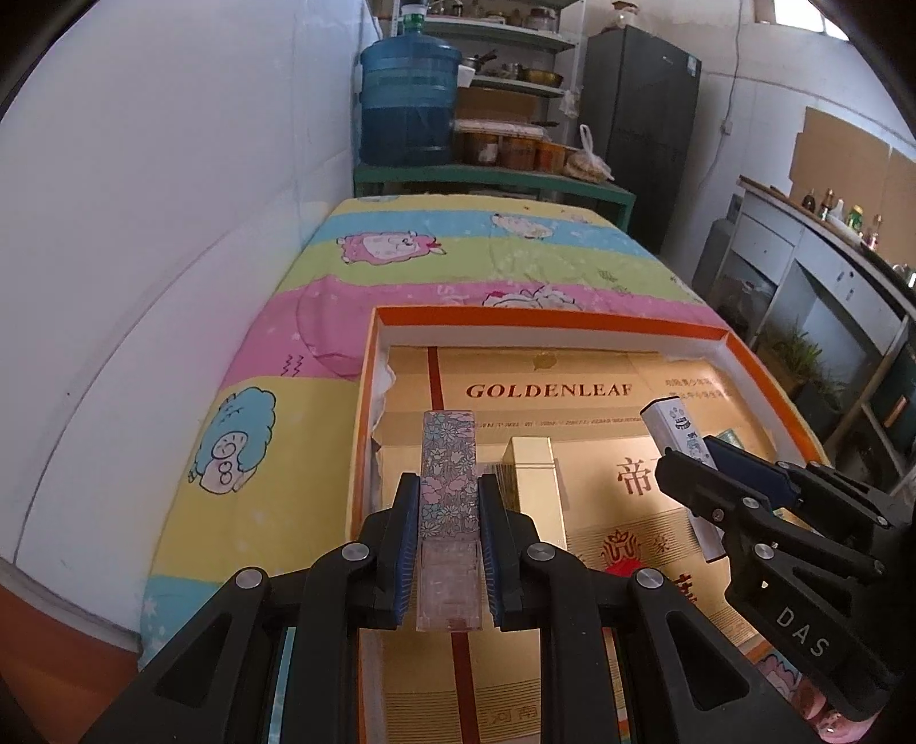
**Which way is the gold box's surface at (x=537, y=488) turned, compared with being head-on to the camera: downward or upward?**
Up.

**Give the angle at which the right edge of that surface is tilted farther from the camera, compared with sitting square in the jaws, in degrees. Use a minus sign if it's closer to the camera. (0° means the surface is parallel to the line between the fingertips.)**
2

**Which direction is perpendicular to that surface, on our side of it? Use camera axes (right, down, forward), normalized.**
[0.06, -0.69, -0.73]

